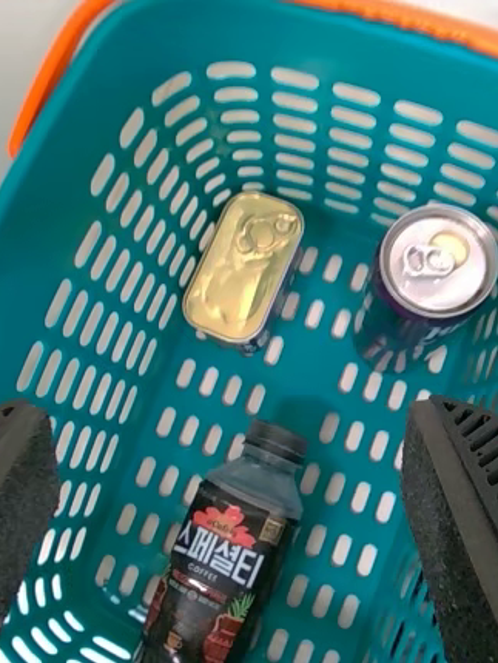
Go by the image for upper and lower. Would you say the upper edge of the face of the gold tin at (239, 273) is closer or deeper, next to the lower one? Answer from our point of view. deeper
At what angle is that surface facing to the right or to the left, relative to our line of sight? to the left by 6°
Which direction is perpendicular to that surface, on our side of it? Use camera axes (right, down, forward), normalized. x=-0.08, y=-0.26, z=-0.96
